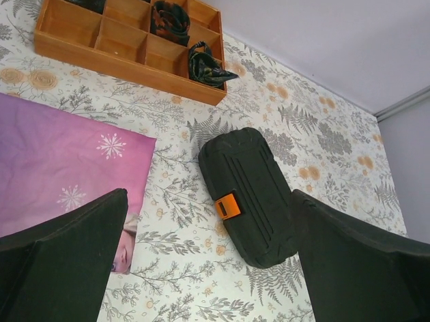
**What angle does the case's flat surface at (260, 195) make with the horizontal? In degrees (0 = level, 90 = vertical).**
1°.

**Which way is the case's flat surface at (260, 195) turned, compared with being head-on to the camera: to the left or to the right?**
To the right.

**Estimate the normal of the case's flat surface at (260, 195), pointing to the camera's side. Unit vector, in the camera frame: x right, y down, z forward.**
(0.48, -0.37, -0.79)

